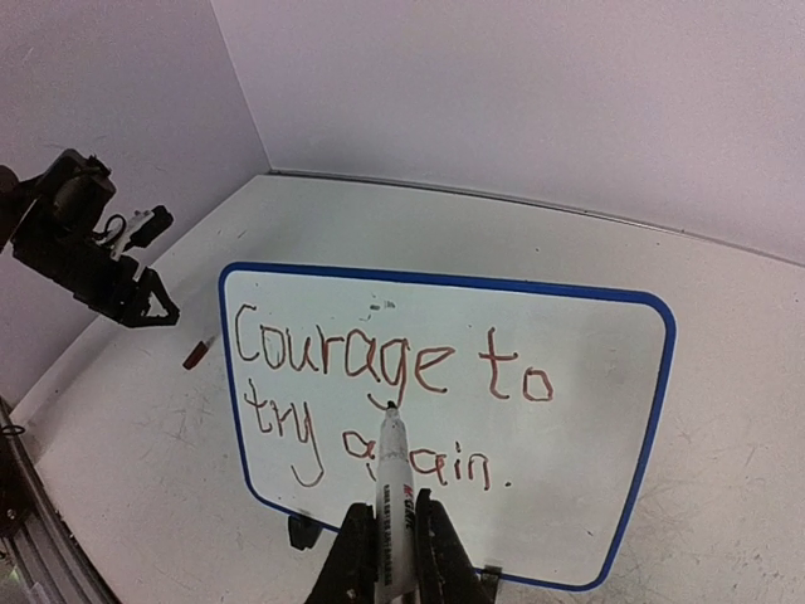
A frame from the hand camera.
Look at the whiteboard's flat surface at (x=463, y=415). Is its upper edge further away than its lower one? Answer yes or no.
no
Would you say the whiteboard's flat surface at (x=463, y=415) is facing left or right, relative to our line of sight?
left
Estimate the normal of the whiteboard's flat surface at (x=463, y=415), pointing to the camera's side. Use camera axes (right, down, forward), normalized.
[-0.36, 0.25, -0.90]
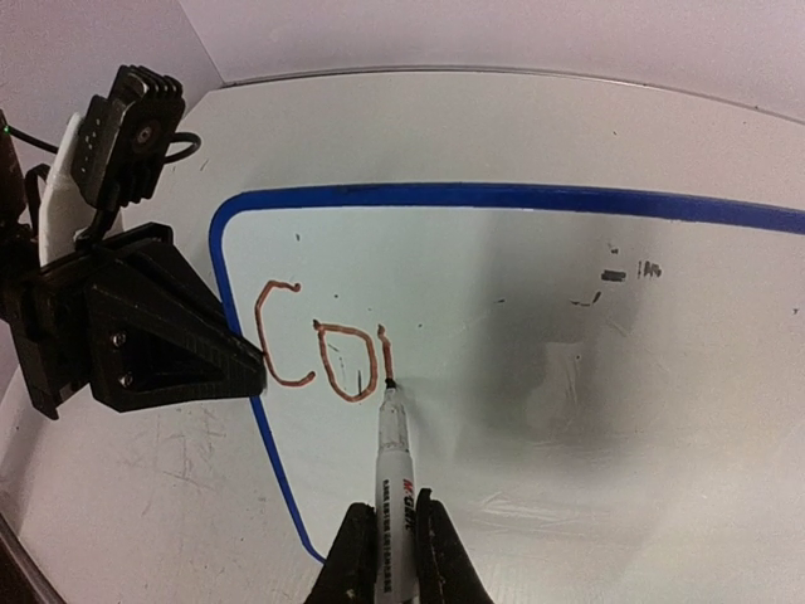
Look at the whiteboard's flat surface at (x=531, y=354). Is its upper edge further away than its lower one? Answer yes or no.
no
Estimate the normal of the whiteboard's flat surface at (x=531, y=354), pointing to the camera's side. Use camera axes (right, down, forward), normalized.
[-0.32, 0.44, -0.84]
